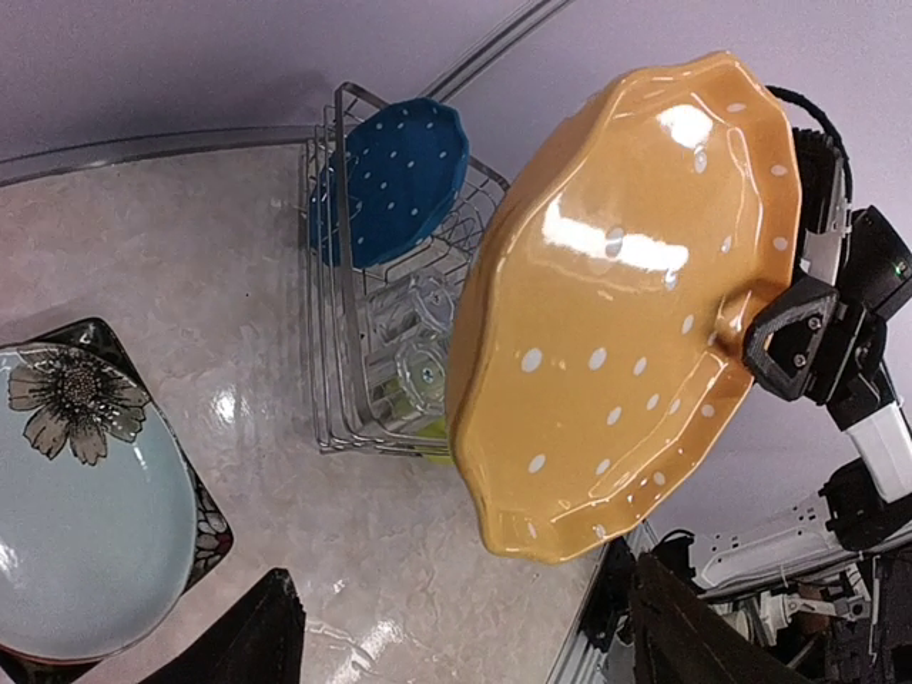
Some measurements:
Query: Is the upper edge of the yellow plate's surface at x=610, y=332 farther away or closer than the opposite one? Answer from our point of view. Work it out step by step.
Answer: Normal (right, down, forward): [0.54, 0.41, -0.73]
Result: closer
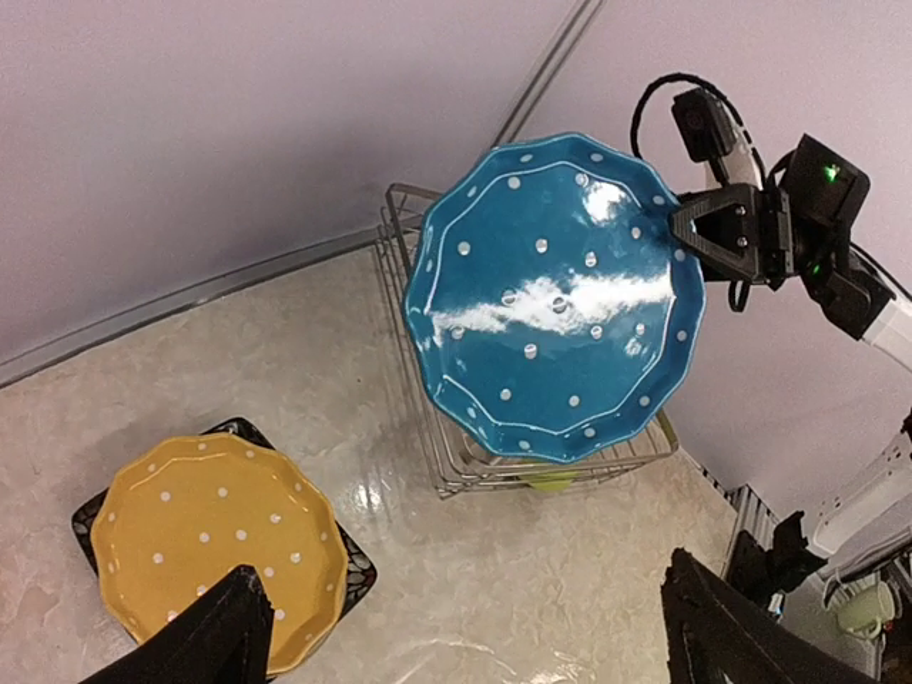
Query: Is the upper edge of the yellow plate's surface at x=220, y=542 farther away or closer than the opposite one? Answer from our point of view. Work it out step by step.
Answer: Normal (right, down, forward): [0.49, -0.61, -0.63]
Result: farther away
